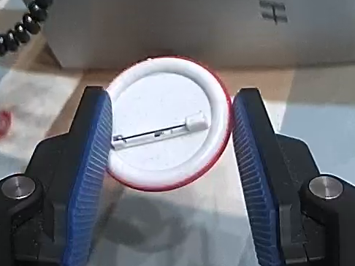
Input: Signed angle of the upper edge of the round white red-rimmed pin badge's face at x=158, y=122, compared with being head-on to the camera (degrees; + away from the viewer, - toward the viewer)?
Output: 21
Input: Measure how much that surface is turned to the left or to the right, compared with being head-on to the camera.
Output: Left by 10°.
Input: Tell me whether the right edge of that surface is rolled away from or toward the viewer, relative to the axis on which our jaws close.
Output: Toward.
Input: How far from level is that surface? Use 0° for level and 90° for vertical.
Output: 18°.
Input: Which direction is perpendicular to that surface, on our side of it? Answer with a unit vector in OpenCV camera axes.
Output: (-0.13, -0.33, -0.94)
